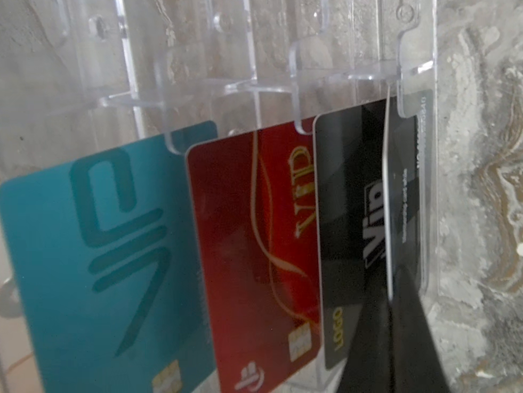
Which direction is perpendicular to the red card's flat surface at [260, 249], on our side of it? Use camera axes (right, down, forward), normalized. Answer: x=0.12, y=0.34, z=-0.93
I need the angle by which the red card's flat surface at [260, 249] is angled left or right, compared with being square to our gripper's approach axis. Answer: Right by 26°
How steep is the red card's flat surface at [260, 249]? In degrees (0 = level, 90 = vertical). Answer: 45°
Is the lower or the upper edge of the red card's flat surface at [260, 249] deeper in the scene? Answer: Lower
